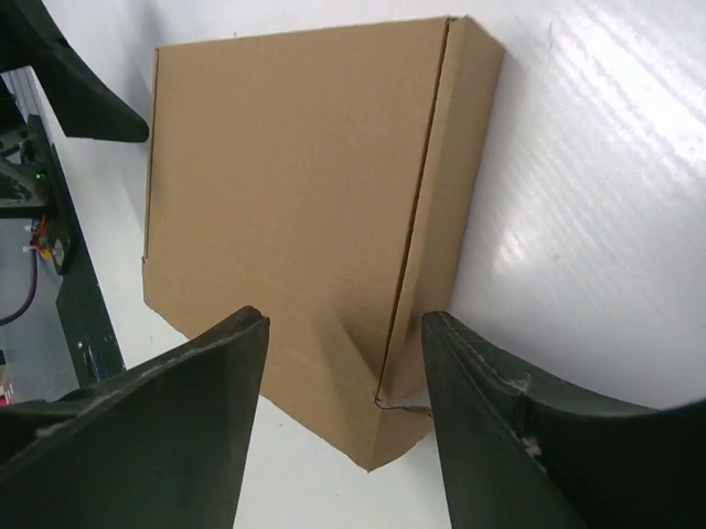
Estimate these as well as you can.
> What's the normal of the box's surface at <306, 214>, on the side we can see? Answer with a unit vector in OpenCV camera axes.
[-0.66, 0.08, -0.74]
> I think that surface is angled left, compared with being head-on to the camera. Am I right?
Yes
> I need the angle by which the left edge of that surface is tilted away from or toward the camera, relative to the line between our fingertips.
Away by 42°
